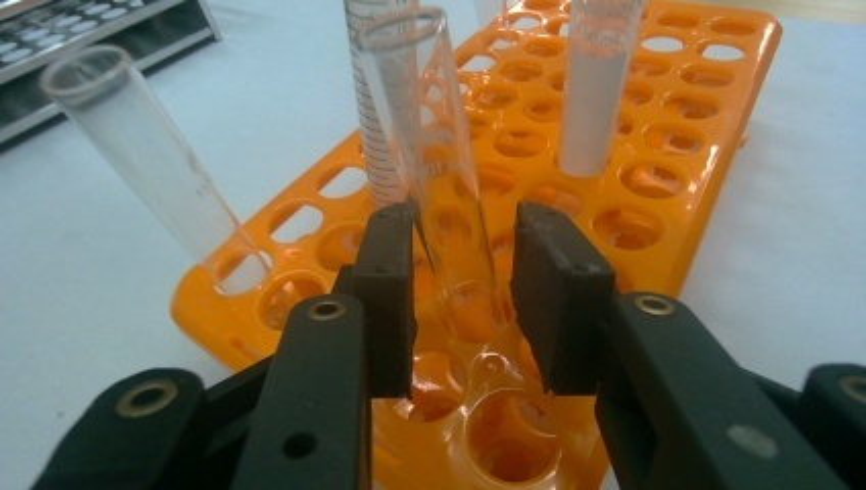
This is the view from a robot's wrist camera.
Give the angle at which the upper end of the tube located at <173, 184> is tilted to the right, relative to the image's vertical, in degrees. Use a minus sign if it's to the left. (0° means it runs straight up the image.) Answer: -37
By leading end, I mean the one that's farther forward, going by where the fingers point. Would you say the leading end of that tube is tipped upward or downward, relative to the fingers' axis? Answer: Down.
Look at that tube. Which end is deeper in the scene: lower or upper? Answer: The lower end.
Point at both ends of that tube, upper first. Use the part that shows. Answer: <73, 55> and <252, 288>
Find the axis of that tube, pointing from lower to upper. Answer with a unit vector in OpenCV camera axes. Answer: (-0.06, -0.59, -0.80)
